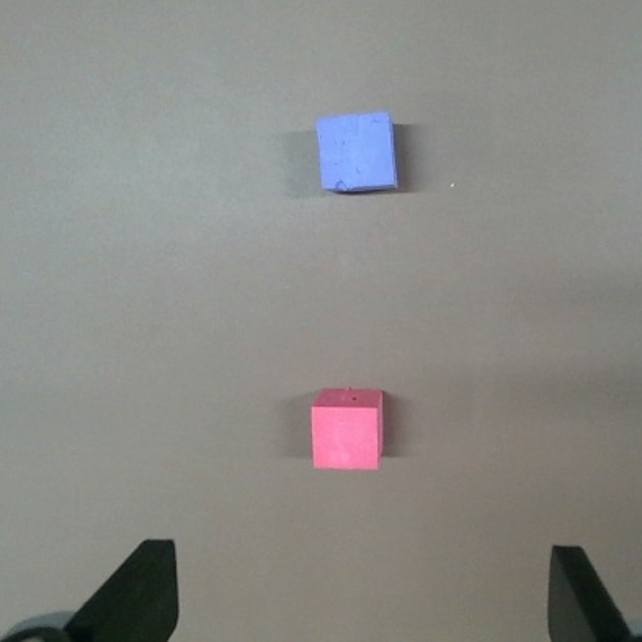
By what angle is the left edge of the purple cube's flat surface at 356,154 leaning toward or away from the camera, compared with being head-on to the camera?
Away from the camera by 1°
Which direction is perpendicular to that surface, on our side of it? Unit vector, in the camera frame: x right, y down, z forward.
x=-0.07, y=0.13, z=-0.99
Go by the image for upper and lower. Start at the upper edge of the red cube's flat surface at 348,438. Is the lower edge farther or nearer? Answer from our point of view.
Farther
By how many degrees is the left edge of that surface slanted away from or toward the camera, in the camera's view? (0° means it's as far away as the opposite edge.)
Away from the camera by 8°
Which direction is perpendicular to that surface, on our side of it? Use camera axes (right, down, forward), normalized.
x=-0.17, y=0.17, z=-0.97
